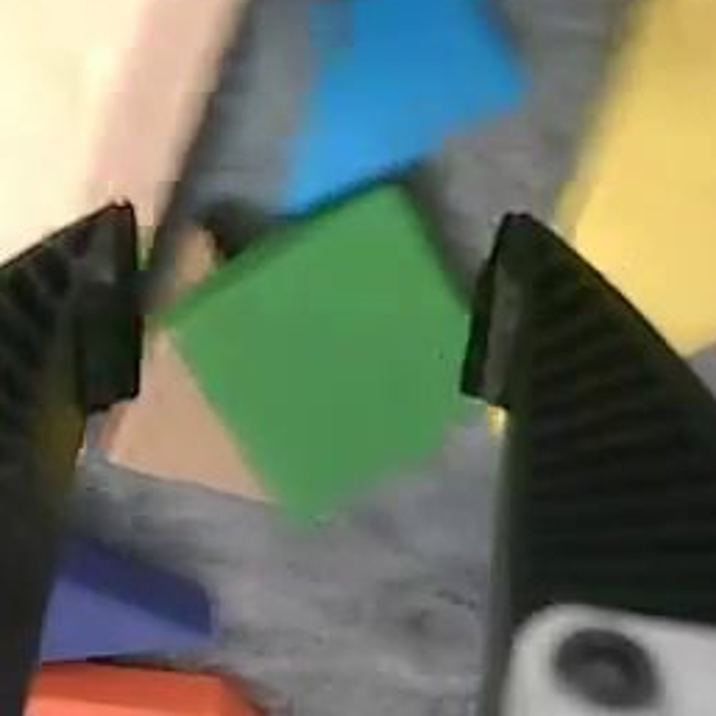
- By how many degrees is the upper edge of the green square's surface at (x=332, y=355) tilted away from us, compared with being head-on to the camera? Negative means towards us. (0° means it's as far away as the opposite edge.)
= -31
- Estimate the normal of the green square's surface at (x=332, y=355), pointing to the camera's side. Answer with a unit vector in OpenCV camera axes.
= [0.26, 0.50, -0.83]
